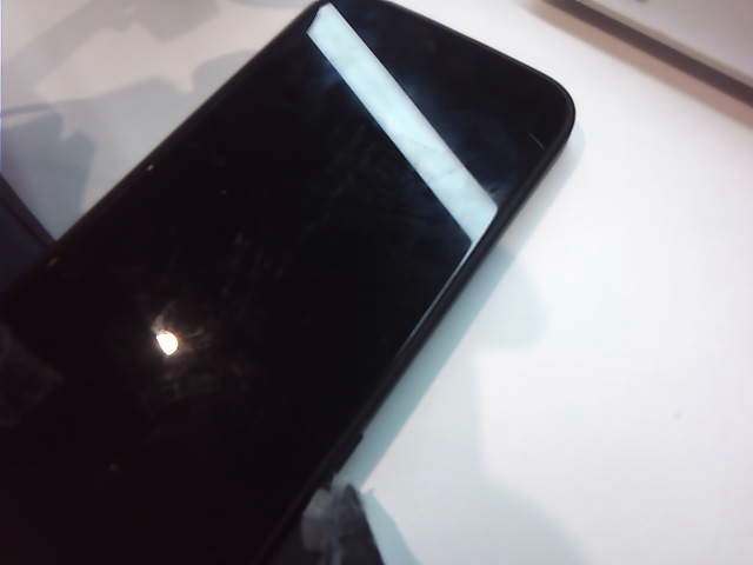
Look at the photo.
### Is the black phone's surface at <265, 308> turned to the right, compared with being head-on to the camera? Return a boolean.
False

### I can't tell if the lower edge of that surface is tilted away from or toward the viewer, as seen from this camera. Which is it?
Toward

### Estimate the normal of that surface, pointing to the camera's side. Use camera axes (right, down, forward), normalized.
[-0.11, -0.44, -0.89]

